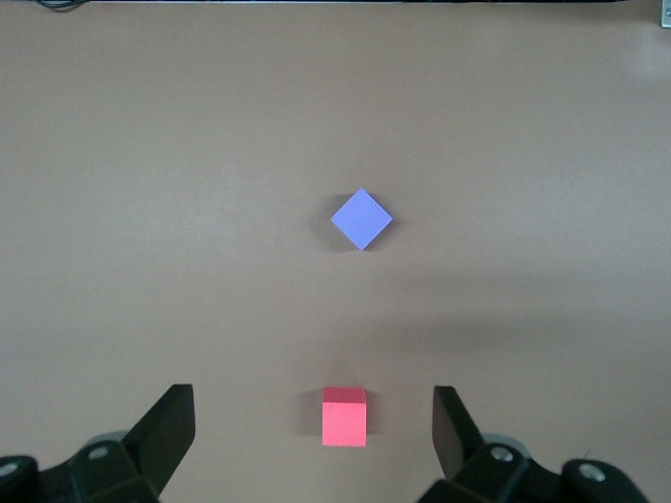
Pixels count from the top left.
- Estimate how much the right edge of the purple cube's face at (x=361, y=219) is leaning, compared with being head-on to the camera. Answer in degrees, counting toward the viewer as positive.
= -5
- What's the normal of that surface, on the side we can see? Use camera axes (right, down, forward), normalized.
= (0.02, 0.10, -0.99)
